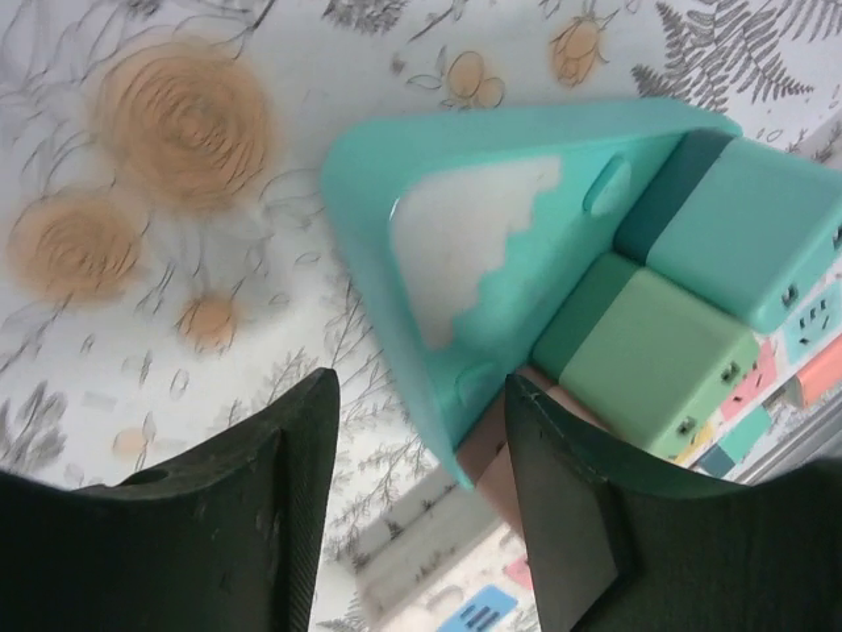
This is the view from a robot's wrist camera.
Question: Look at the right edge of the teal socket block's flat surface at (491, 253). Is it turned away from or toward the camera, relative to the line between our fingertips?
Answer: Away.

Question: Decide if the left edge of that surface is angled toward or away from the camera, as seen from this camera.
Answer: Toward.

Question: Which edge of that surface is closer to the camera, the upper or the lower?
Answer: Upper.

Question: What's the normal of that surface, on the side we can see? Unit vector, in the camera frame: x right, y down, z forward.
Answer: (0.51, 0.49, -0.71)

